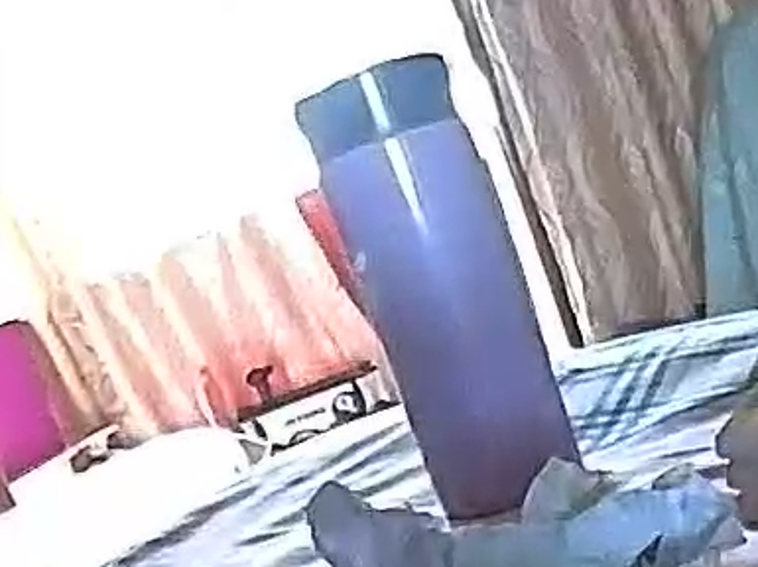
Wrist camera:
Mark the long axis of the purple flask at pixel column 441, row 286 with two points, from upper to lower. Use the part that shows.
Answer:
column 356, row 72 and column 523, row 506
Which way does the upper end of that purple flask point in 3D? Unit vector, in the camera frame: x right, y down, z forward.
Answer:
(-0.36, -0.93, -0.01)
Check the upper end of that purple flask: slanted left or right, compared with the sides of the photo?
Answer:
left
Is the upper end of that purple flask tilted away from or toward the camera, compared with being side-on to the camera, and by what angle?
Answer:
2° toward
